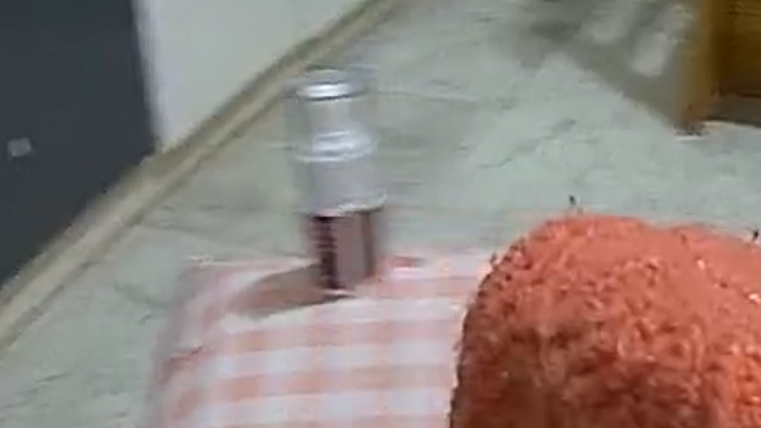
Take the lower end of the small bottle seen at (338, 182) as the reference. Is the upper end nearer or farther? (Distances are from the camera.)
Nearer
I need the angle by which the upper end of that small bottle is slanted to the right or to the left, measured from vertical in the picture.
6° to the left
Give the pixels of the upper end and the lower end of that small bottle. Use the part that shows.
(326, 69) and (352, 294)
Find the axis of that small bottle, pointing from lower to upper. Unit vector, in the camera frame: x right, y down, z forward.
[-0.10, -0.92, -0.38]
